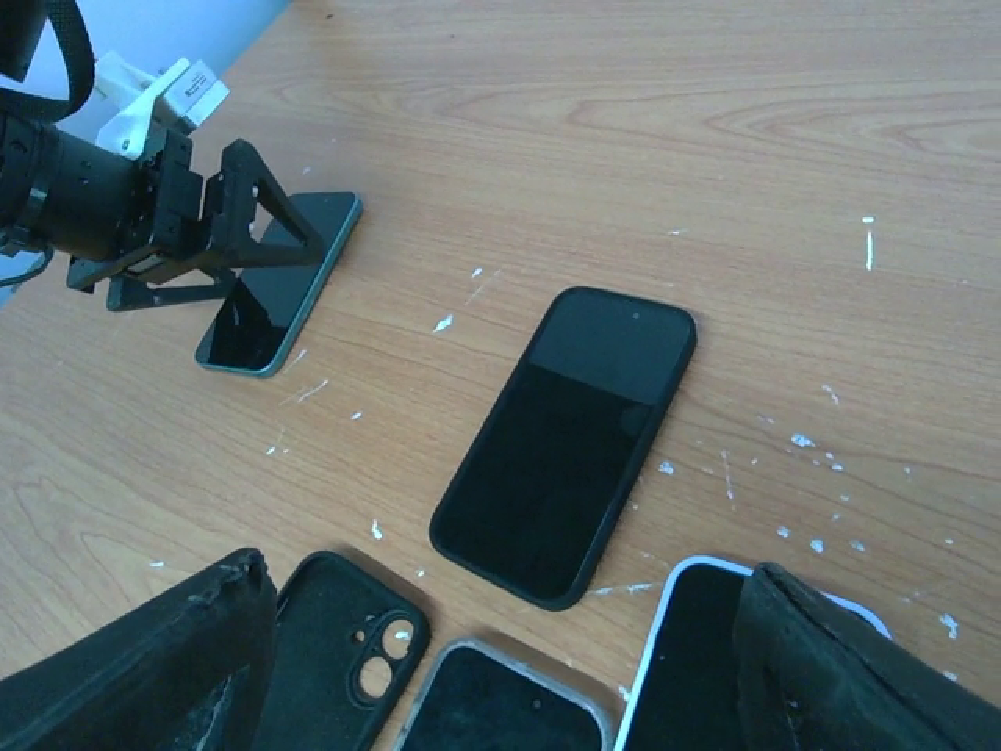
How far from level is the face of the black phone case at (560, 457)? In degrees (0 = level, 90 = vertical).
0 degrees.
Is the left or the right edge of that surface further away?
The left edge.
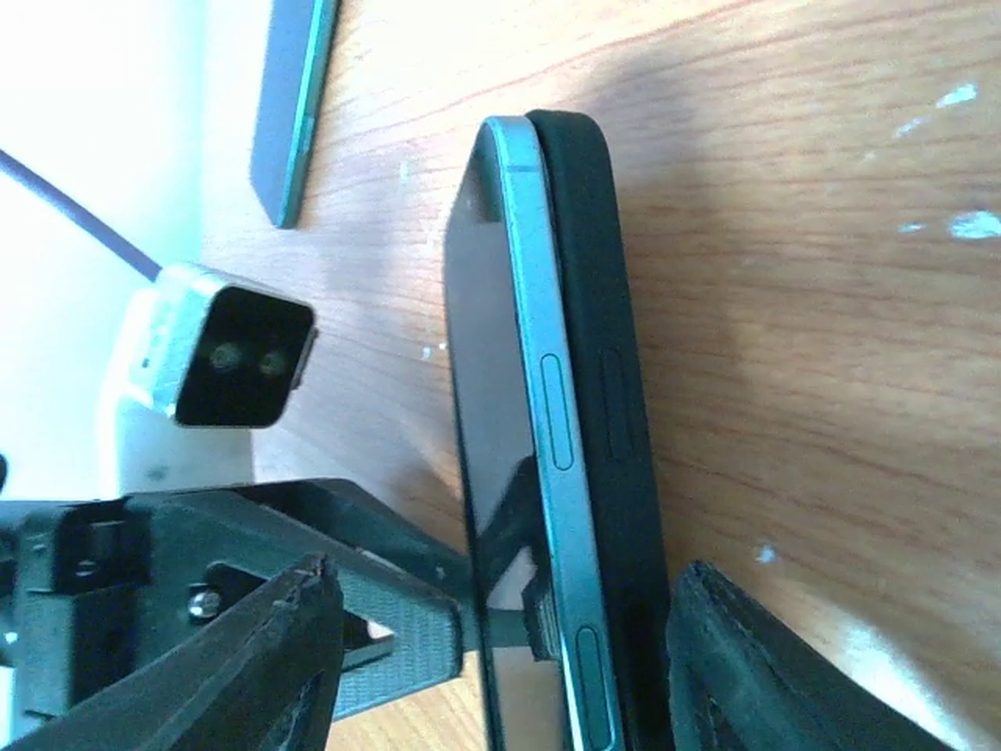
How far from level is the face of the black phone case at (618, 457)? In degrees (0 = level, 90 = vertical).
67 degrees.
